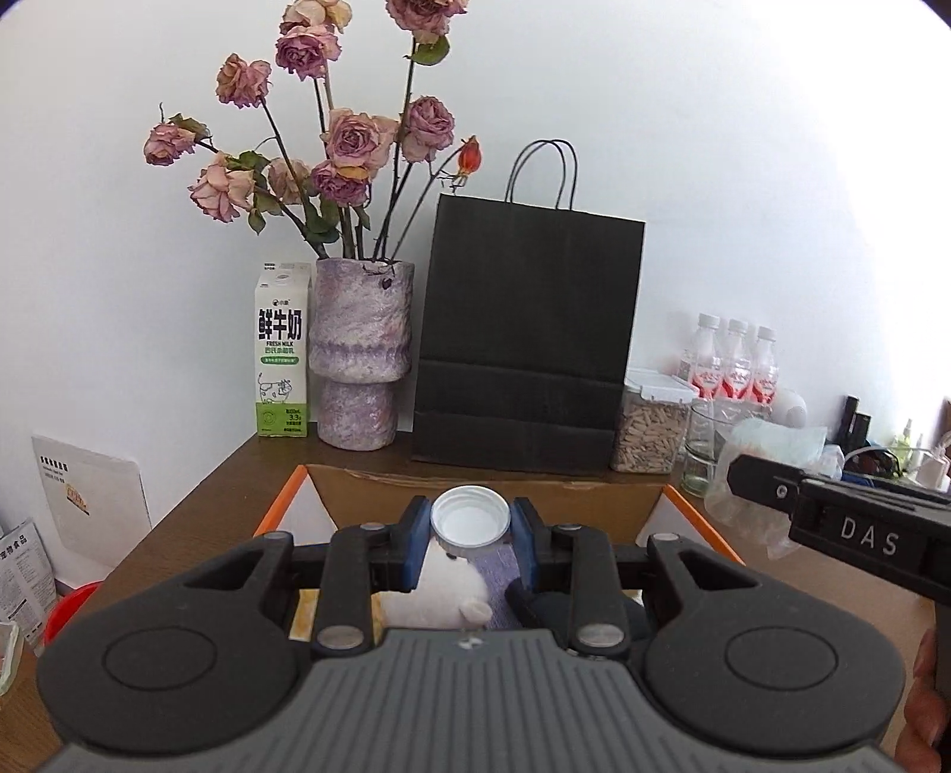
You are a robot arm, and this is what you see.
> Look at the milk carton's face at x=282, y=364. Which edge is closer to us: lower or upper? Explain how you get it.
Normal (right, down, forward): x=0.25, y=0.26, z=-0.93
Result: upper
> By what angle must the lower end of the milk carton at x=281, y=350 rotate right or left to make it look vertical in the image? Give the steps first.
Ends: lower x=283, y=437; upper x=284, y=262
Result: 0°
